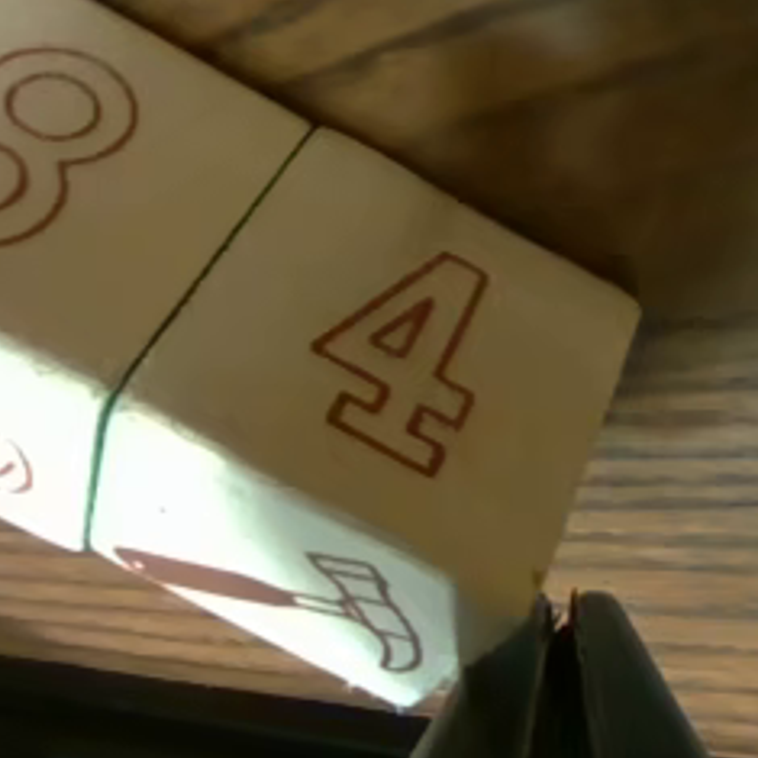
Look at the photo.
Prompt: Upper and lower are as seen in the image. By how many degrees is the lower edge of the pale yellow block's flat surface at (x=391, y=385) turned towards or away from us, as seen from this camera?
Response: 24 degrees towards us.

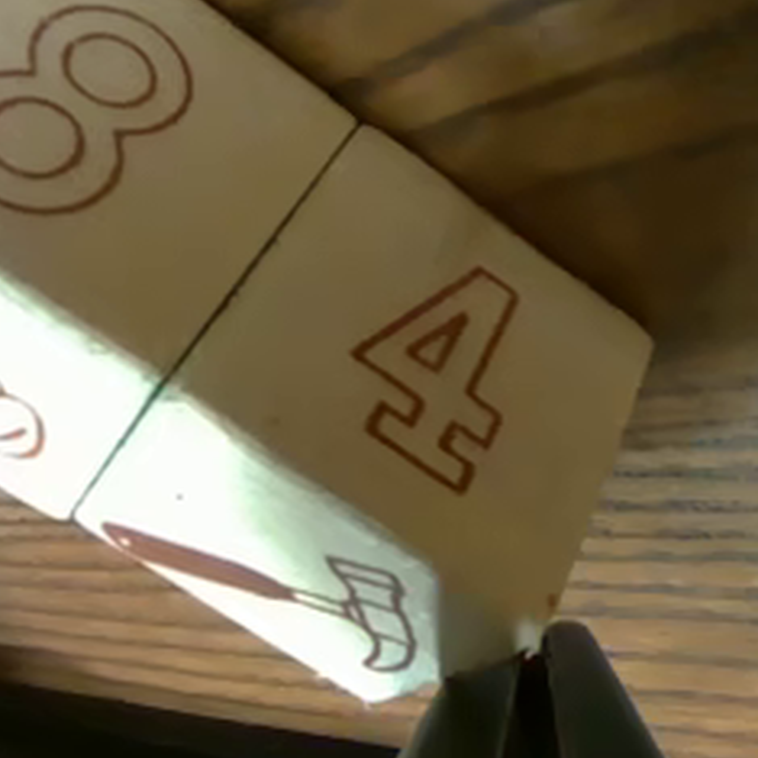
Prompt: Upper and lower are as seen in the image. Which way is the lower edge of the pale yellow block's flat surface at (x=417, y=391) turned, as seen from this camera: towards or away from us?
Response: Towards us.

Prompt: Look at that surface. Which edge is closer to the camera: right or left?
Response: The left edge.

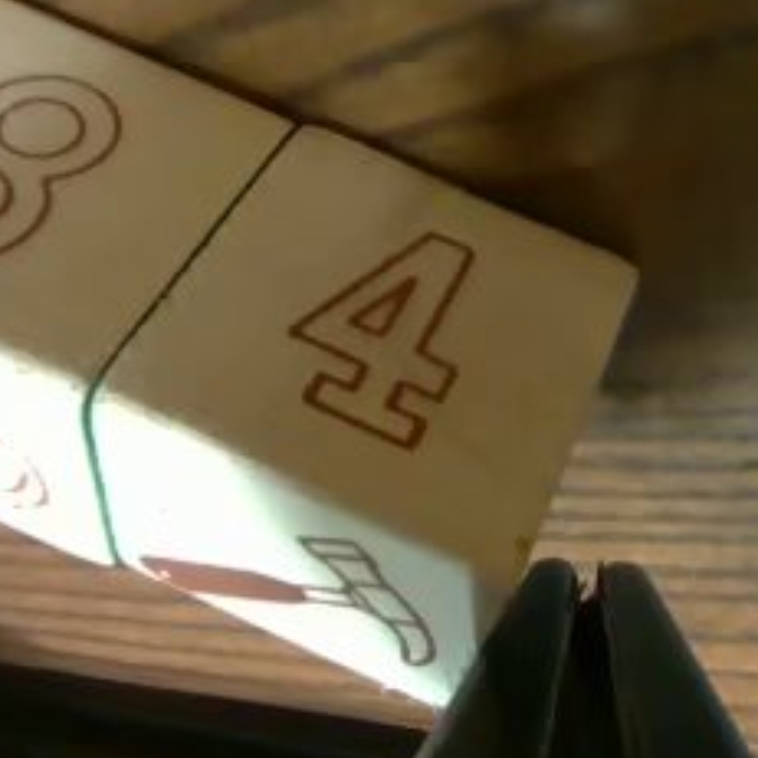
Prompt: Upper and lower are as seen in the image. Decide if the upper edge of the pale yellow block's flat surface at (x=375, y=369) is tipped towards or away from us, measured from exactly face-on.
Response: Away from us.

